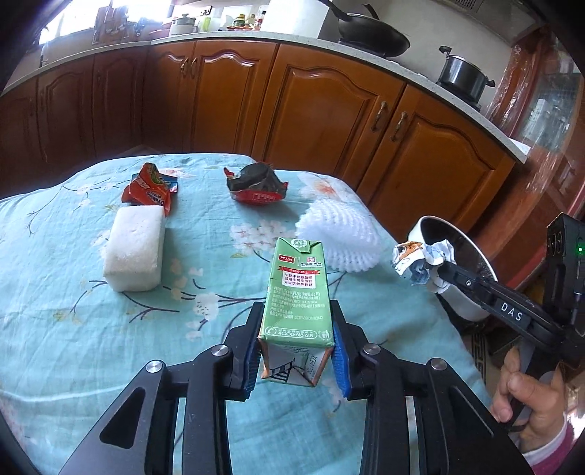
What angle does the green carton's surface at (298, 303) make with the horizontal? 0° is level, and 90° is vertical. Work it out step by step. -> Normal (right, down, forward): [0.07, -0.81, -0.58]
Up: [0.24, -0.70, -0.67]
Result: 12 degrees
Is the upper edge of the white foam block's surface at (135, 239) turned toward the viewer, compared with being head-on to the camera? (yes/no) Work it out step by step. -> Normal (right, down, forward): [0.28, -0.70, -0.66]
Result: no
